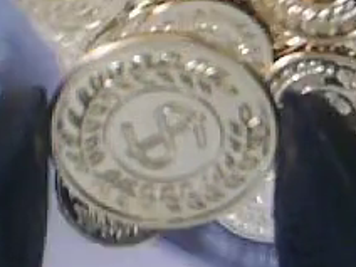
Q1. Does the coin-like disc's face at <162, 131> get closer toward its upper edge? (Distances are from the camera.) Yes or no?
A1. Yes.

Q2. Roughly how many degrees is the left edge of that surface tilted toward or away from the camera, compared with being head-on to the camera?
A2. 2° toward the camera.

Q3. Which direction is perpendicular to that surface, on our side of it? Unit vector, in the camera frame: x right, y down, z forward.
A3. [0.04, 0.54, -0.84]

